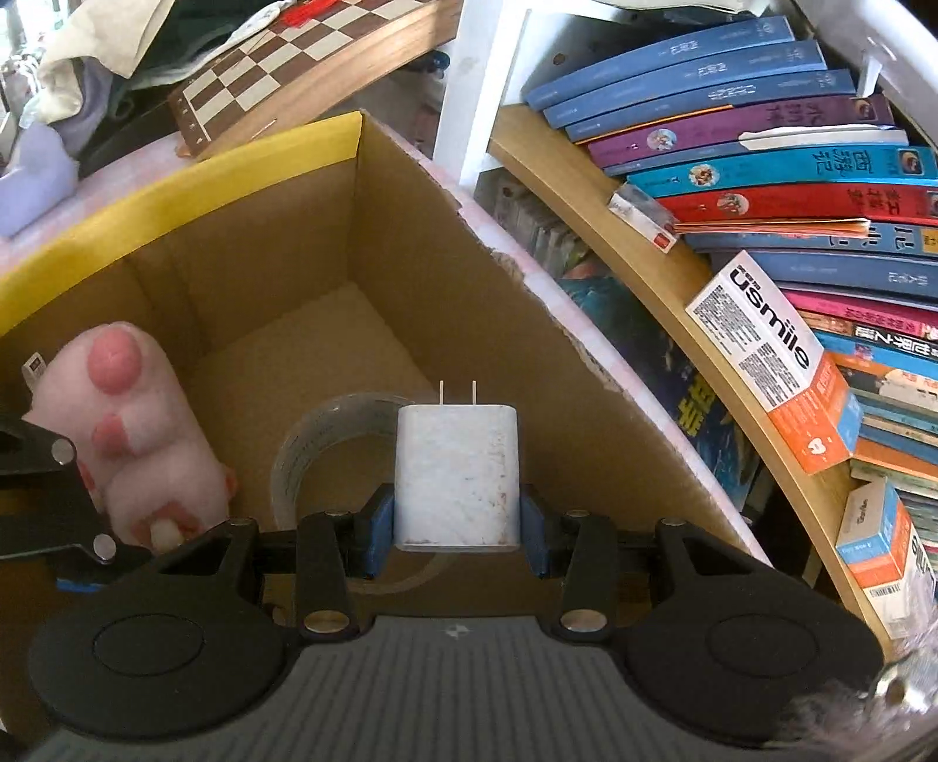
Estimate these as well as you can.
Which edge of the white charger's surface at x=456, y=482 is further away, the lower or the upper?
the upper edge

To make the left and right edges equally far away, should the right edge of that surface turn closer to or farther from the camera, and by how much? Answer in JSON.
{"turn": "none", "degrees": 0}

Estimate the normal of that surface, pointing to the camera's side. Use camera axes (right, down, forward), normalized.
(0.02, -0.55, -0.84)

